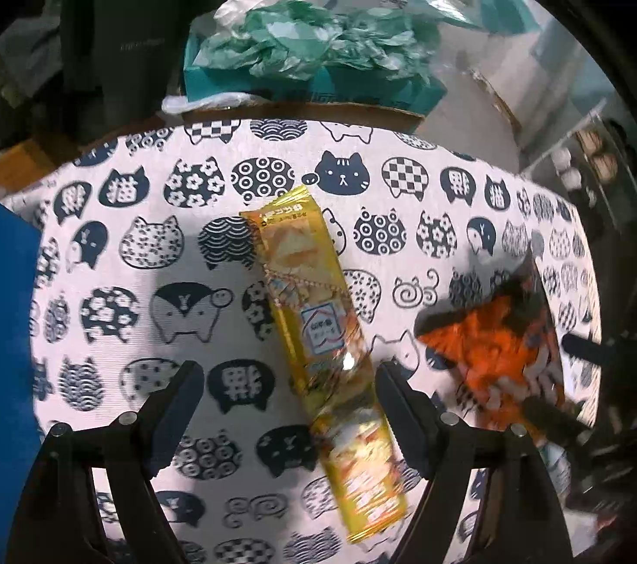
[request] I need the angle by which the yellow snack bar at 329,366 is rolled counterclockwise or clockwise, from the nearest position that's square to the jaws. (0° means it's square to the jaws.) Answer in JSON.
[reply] {"direction": "counterclockwise", "degrees": 18}
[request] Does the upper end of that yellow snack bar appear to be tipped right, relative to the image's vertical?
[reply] No.
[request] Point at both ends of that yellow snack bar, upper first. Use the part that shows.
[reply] 275,194 and 377,536
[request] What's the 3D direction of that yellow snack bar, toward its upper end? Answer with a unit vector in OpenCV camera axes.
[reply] [-0.30, -0.94, 0.14]
